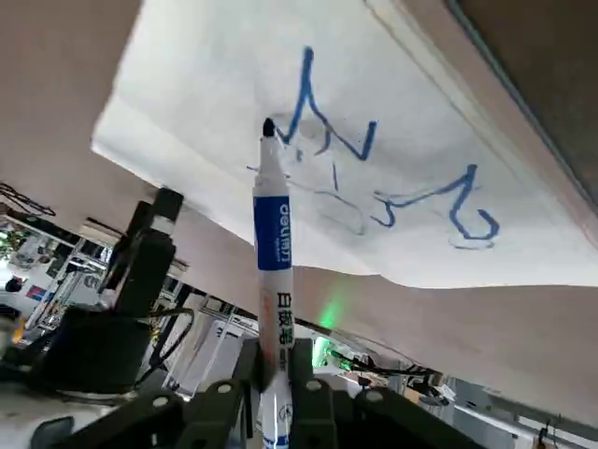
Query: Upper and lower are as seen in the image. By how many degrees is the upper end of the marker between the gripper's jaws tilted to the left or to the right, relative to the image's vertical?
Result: Left by 2°
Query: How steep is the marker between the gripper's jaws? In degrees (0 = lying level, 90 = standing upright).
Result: 56°
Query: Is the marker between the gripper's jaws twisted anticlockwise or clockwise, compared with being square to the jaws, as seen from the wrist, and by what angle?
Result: Anticlockwise by 1°
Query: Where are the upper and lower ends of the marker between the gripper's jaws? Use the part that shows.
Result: (269, 118) and (281, 447)
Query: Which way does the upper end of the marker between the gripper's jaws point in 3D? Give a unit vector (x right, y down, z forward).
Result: (-0.03, -1.00, -0.07)
